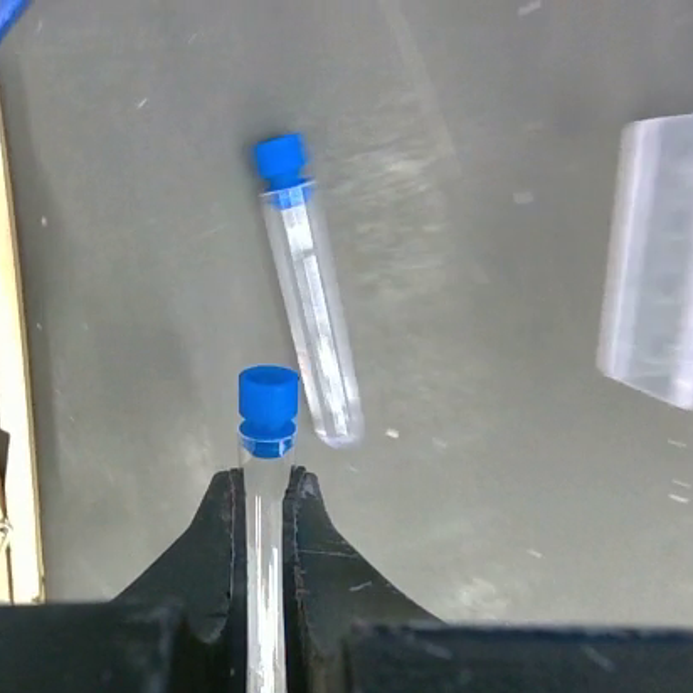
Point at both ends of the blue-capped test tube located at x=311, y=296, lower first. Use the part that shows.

x=345, y=445 and x=275, y=137

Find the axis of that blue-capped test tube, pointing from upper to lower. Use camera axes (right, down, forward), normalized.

x=0.20, y=0.93, z=0.32

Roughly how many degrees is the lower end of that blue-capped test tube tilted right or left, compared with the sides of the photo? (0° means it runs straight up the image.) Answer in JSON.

{"direction": "right", "degrees": 13}

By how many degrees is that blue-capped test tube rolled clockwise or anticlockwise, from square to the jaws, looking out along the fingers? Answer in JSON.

{"direction": "anticlockwise", "degrees": 15}

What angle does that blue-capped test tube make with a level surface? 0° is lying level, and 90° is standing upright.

1°

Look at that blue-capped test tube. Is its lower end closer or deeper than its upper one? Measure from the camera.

Deeper

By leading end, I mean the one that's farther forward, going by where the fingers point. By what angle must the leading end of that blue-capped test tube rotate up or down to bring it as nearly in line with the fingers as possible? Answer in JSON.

{"turn": "down", "degrees": 63}

